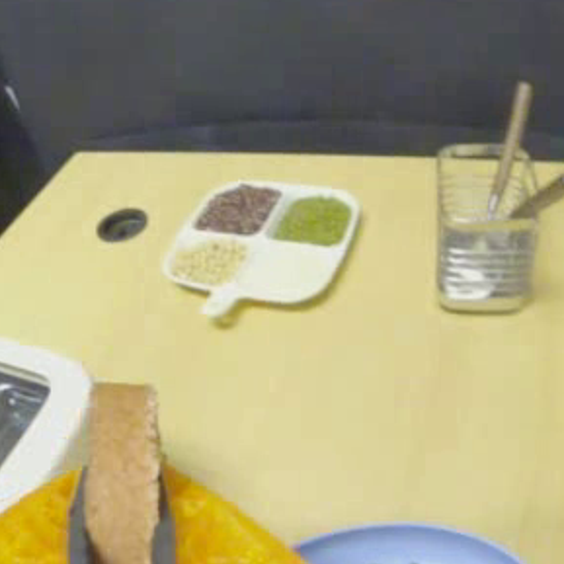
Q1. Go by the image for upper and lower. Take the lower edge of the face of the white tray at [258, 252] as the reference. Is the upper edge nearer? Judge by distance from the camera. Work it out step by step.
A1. Normal (right, down, forward): (-0.11, -0.66, -0.74)
Result: no

